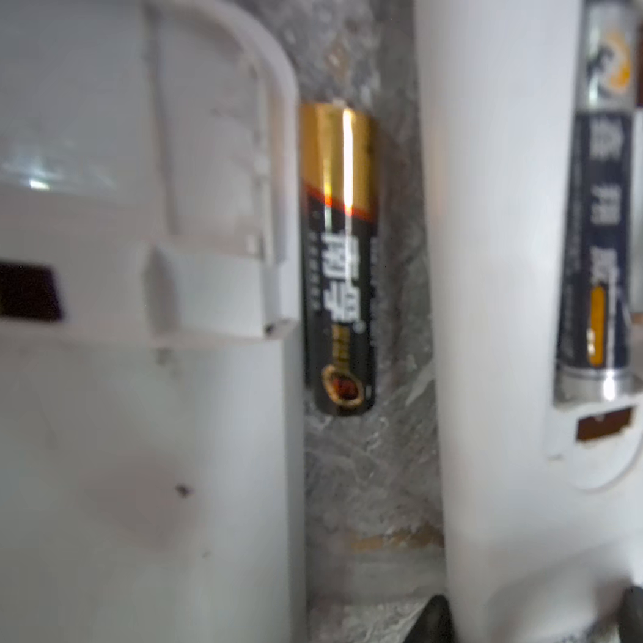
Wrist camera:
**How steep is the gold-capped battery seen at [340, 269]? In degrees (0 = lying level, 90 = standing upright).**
2°.

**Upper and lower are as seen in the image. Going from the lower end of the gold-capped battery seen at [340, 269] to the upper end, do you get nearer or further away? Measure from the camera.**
Nearer.

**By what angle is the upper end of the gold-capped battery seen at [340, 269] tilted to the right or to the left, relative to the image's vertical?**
0°.

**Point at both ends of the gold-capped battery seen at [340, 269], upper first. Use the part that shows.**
[338, 103] and [341, 414]

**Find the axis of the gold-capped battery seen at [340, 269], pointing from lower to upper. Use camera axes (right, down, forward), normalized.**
x=0.00, y=-0.96, z=-0.28

